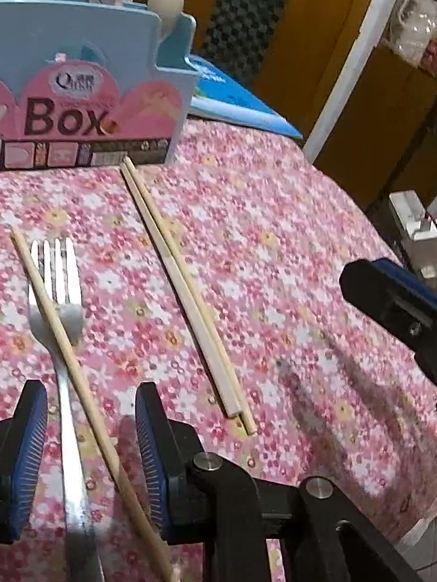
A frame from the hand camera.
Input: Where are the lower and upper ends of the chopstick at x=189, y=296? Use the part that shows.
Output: x=247, y=436 and x=122, y=159
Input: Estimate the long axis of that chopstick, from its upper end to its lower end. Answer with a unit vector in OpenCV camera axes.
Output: [0.40, 0.80, -0.45]
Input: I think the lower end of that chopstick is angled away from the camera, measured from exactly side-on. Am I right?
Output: No
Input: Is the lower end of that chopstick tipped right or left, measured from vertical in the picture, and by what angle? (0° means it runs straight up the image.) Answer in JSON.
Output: {"direction": "right", "degrees": 24}
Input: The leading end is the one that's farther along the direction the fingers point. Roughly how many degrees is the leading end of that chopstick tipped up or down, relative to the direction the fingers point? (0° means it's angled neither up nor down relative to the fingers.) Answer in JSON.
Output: {"direction": "up", "degrees": 41}
